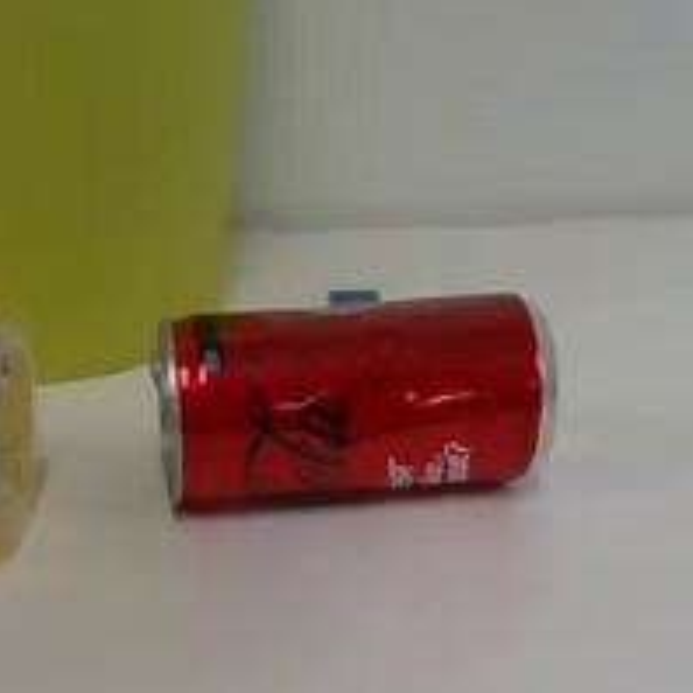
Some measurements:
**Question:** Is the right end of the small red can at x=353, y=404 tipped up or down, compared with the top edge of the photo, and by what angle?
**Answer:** 2 degrees up.

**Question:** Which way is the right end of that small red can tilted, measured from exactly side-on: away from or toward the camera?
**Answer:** Away from the camera.

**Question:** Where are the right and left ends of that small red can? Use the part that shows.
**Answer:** x=555, y=397 and x=157, y=411

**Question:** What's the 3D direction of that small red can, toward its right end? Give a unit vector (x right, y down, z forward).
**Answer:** x=0.98, y=-0.02, z=0.20

